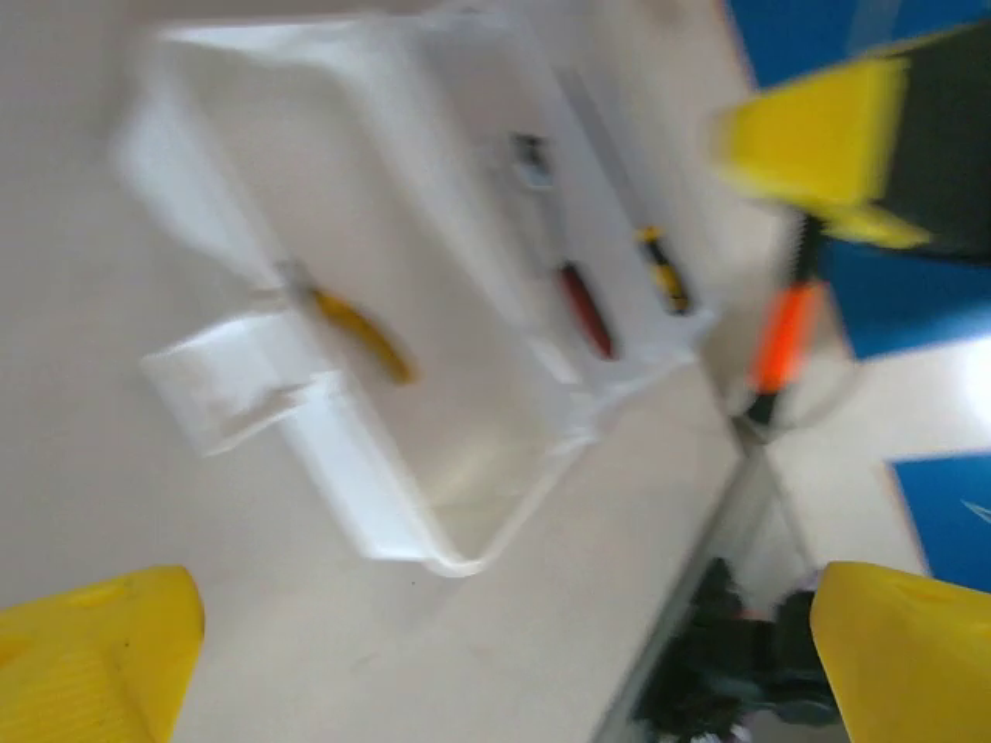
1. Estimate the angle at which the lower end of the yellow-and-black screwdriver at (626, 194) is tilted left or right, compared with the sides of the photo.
Right by 26°.
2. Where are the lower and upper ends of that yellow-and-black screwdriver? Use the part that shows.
(685, 314) and (564, 66)
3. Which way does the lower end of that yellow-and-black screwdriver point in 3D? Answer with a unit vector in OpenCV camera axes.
[0.45, 0.89, 0.06]
